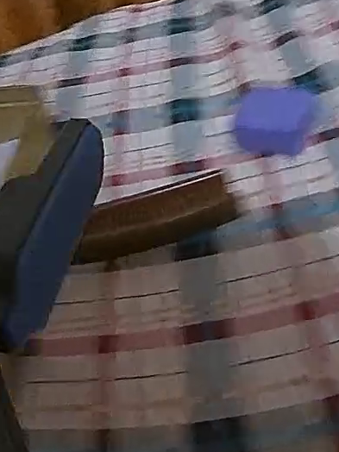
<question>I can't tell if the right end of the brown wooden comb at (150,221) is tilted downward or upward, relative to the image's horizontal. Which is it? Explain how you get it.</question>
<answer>Ends: right (231,190); left (69,248)
Result: upward</answer>
